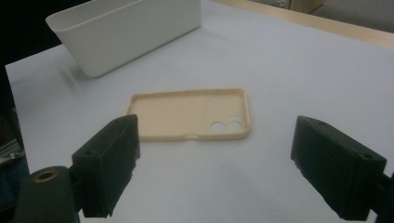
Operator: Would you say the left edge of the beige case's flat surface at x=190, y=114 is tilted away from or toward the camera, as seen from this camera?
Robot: away from the camera
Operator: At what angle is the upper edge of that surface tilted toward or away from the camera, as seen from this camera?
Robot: 42° away from the camera
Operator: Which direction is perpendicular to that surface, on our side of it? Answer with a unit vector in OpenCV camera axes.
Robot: [-0.13, -0.67, -0.73]
